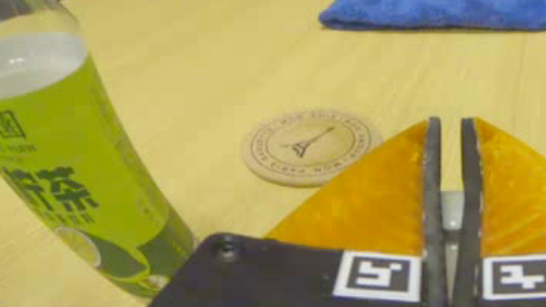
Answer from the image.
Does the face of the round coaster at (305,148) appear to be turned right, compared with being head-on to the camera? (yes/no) no
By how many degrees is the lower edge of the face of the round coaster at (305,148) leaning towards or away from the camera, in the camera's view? towards by 52°
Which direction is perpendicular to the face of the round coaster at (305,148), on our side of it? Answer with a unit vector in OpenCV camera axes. [-0.22, -0.77, -0.60]
